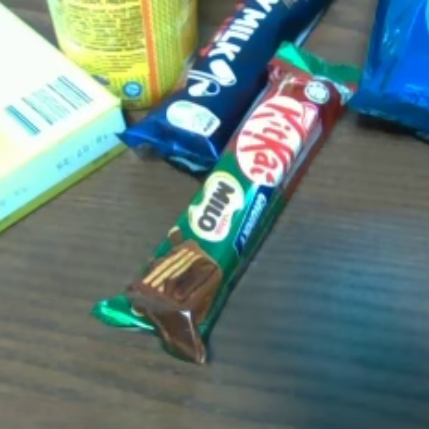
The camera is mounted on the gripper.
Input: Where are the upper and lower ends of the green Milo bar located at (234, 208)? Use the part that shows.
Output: (333, 52) and (145, 348)
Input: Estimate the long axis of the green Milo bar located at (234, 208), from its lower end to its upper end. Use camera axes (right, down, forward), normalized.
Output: x=0.47, y=-0.72, z=0.52
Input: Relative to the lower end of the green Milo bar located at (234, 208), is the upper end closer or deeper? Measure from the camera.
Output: deeper
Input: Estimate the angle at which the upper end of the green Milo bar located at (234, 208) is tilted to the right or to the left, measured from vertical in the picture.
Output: 33 degrees right
